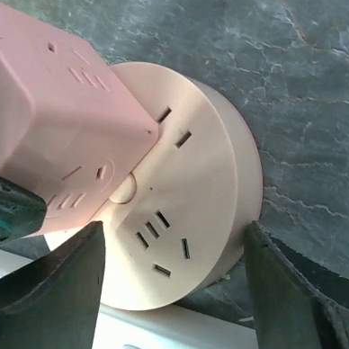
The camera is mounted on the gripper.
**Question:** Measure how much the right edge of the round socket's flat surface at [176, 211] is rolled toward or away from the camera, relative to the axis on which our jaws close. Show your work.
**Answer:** Normal (right, down, forward): x=-0.50, y=-0.02, z=-0.86
Line between the fingertips: x=1.00, y=0.00, z=-0.01
Result: Toward by 30 degrees.

